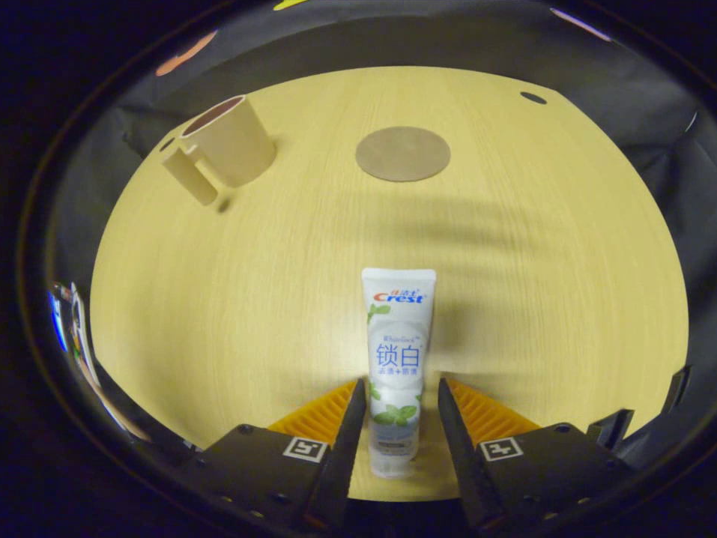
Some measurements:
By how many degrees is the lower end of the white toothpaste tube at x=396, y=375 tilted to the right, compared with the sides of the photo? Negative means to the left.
-3
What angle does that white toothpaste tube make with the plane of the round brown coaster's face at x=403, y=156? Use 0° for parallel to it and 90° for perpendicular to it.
1 degree.
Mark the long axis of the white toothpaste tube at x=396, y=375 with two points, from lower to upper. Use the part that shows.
x=391, y=478 and x=401, y=268
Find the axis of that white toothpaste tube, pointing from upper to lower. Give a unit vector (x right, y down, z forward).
x=-0.09, y=0.96, z=-0.28
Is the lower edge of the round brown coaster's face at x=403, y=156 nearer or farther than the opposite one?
Nearer.
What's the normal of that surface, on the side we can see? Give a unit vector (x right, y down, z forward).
x=-0.20, y=-0.30, z=-0.93
